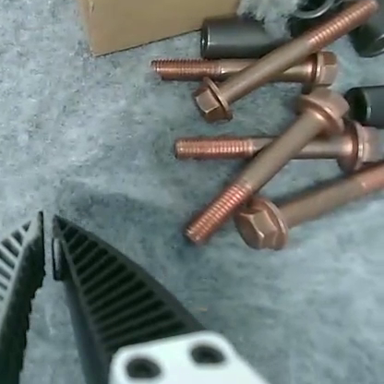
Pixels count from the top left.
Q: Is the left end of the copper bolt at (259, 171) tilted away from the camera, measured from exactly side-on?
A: No
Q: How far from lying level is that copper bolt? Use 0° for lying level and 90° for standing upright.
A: 9 degrees
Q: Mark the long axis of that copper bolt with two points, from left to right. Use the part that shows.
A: (188, 239) and (339, 95)
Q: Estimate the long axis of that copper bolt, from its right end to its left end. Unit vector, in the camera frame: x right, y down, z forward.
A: x=-0.70, y=0.69, z=-0.18
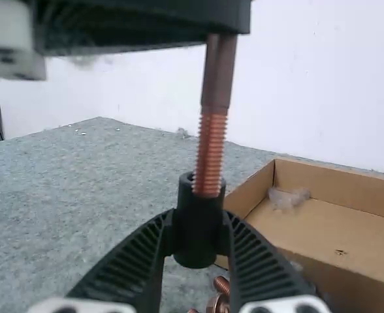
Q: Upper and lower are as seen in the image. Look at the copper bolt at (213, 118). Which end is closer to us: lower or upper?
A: Upper
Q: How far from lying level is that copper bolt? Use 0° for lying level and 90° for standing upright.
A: 83 degrees
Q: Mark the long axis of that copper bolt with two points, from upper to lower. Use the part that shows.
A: (223, 34) and (203, 197)
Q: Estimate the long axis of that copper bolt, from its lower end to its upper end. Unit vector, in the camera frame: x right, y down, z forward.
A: x=0.10, y=-0.93, z=-0.35
